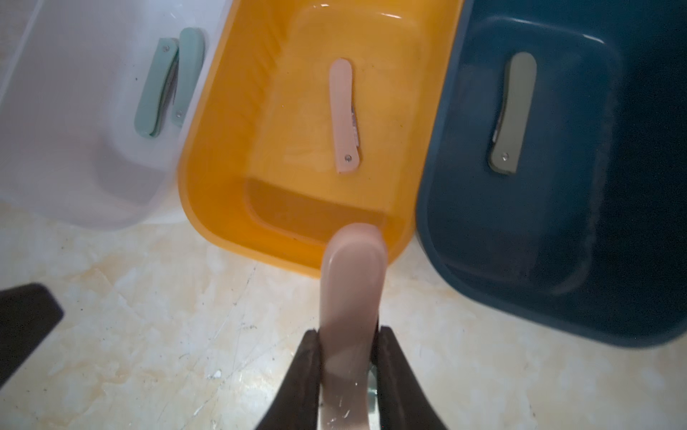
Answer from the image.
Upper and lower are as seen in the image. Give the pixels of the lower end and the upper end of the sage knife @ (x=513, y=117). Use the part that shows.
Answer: (x=503, y=173) and (x=526, y=51)
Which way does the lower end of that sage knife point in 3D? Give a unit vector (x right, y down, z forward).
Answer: (-0.27, 0.96, -0.10)
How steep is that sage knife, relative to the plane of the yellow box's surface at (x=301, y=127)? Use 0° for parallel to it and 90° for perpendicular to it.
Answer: 0°
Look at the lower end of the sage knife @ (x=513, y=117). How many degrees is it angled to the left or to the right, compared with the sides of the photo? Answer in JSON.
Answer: {"direction": "left", "degrees": 11}
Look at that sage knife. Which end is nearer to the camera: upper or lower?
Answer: lower
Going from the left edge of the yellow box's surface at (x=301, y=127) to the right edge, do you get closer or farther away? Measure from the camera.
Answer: closer
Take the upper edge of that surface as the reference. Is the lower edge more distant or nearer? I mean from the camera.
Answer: nearer
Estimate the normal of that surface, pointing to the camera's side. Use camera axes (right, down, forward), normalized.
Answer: (-0.08, -0.12, -0.99)
